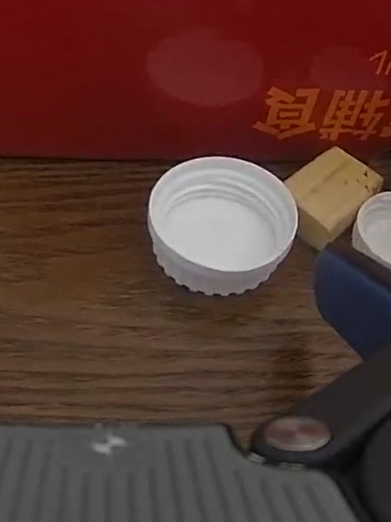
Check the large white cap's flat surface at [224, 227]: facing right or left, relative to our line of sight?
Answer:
right
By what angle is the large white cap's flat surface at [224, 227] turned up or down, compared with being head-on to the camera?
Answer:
34 degrees up
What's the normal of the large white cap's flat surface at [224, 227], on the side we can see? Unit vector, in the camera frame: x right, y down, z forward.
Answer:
x=0.19, y=-0.51, z=-0.84
